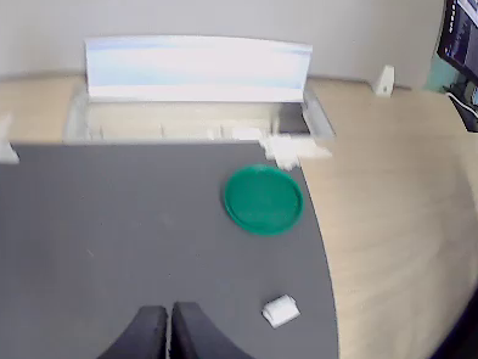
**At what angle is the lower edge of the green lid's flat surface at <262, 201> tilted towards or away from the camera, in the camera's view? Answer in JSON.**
{"direction": "towards", "degrees": 35}

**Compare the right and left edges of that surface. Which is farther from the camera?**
Right.

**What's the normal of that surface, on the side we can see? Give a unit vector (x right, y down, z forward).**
x=0.19, y=-0.61, z=-0.77

